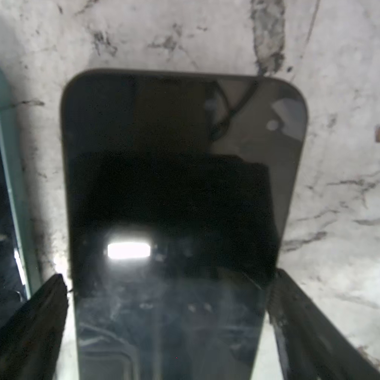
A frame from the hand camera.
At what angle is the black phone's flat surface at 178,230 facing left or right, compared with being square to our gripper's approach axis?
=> 3 degrees left
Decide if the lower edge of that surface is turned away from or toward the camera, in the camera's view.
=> away
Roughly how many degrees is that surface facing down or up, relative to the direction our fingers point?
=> 10 degrees up
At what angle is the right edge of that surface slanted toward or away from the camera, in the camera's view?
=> 2 degrees away
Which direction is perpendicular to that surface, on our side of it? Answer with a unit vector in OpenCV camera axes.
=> [0.08, 0.44, -0.89]
